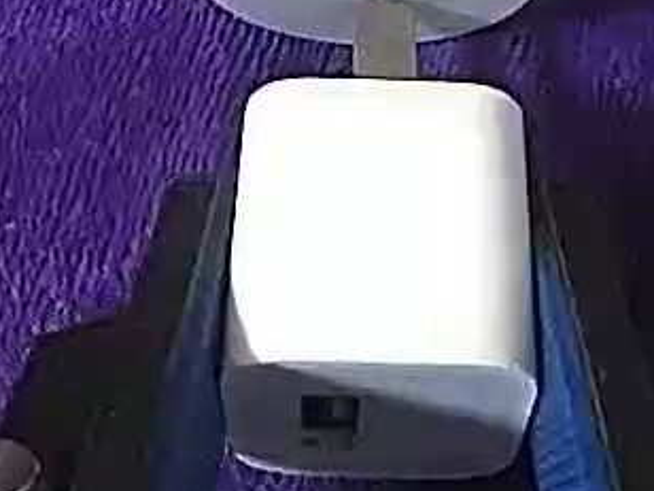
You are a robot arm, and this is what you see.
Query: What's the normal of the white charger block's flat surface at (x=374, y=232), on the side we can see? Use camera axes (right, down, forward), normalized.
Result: (-0.13, -0.29, -0.95)
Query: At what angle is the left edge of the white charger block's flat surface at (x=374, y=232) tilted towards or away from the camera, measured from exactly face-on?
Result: 6 deg away from the camera.
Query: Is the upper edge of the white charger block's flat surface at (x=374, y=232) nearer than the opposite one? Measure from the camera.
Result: No.
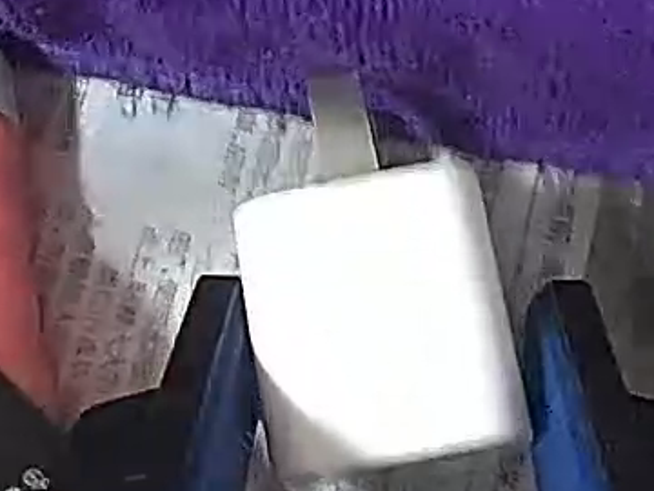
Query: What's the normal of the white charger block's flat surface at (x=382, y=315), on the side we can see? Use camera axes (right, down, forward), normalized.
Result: (-0.22, -0.23, -0.95)
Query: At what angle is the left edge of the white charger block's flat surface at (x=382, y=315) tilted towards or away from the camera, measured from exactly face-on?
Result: 10 deg away from the camera.
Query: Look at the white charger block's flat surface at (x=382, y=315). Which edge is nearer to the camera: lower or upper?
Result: The lower edge.
